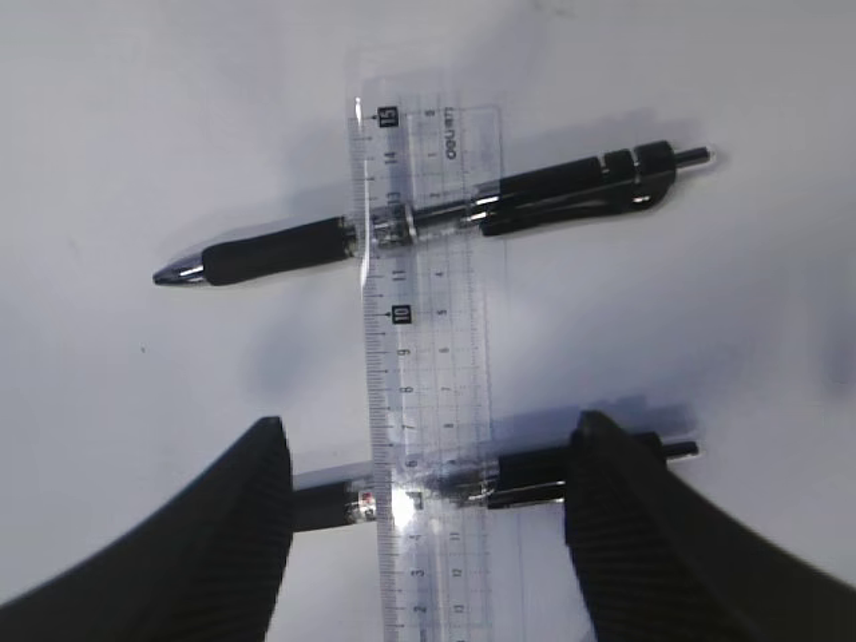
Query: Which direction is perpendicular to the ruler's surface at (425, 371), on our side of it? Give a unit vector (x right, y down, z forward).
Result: [-0.11, 0.15, -0.98]
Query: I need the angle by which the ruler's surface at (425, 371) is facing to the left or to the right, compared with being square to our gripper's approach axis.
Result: 8° to the left
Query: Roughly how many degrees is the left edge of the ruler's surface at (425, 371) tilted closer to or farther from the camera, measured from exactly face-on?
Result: 7° farther from the camera
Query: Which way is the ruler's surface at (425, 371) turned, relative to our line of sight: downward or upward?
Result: Downward
